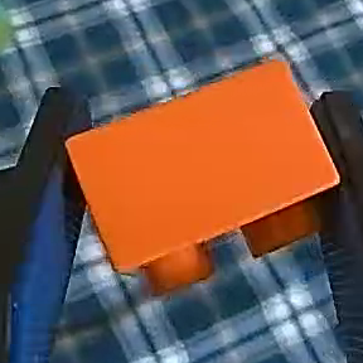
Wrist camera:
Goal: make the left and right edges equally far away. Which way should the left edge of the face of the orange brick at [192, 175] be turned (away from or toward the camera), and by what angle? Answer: turn it 8 deg toward the camera
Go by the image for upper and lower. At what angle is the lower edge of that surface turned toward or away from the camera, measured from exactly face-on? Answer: 8 deg toward
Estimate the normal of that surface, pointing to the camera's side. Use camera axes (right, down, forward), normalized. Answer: (-0.14, -0.13, -0.98)
